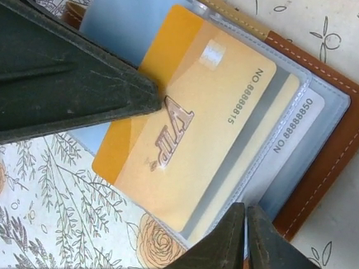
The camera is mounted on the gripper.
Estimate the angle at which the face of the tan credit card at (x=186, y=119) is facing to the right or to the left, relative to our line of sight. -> 27° to the left
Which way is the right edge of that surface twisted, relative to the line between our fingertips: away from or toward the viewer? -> toward the viewer
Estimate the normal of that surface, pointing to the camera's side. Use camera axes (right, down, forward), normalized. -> [-0.48, 0.00, -0.88]
